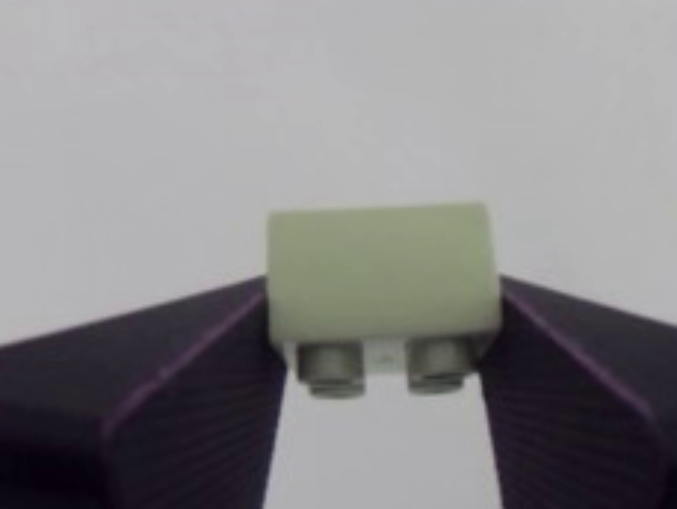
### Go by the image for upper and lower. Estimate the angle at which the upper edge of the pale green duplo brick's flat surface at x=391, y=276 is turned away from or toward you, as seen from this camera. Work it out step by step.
Normal (right, down, forward): [-0.04, -0.06, -1.00]
Result: 1 degree away

